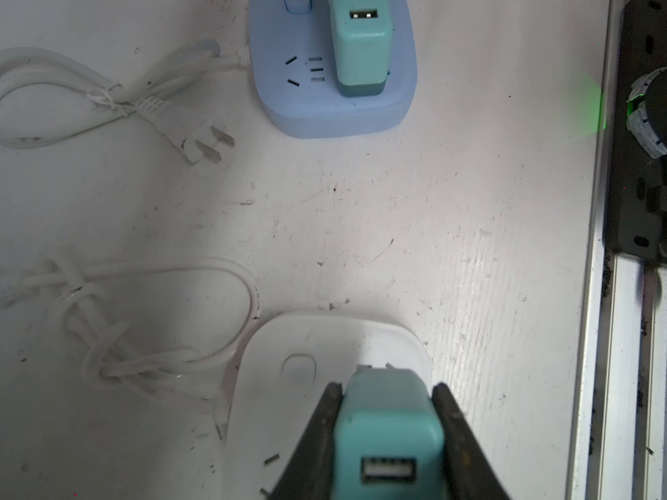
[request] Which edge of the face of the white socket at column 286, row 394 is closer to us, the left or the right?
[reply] right
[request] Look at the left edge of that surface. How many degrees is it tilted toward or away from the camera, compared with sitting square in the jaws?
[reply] 4 deg toward
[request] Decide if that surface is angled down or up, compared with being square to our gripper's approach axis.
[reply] up
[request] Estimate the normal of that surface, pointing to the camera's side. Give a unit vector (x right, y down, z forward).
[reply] x=-0.09, y=-0.09, z=-0.99
